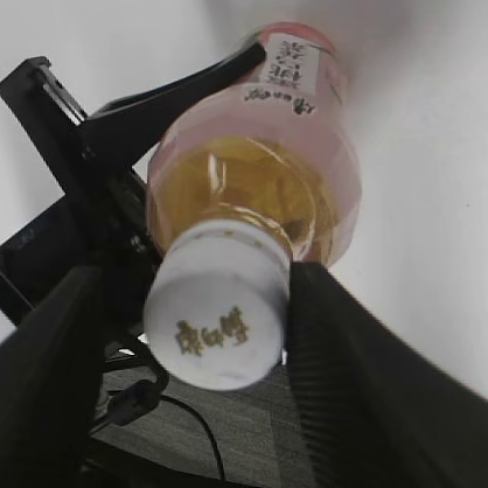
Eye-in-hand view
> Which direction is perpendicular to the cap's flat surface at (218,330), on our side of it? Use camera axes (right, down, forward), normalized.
x=-0.17, y=0.26, z=-0.95
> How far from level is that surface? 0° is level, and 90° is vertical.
26 degrees
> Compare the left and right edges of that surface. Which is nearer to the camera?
The right edge
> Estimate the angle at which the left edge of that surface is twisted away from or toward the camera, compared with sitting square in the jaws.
16 degrees away from the camera
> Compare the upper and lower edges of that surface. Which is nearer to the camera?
The upper edge
